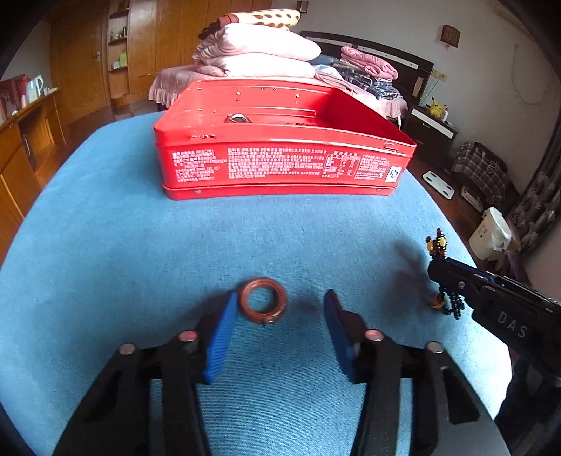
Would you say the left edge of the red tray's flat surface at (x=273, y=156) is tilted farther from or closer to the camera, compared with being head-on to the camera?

closer

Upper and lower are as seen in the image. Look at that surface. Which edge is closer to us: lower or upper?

upper

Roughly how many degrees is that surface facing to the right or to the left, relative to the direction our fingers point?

13° right

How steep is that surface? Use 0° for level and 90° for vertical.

90°

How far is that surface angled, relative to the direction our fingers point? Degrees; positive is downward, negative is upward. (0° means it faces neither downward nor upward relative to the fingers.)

36

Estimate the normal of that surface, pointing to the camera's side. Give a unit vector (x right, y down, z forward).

(0.19, 0.74, -0.64)

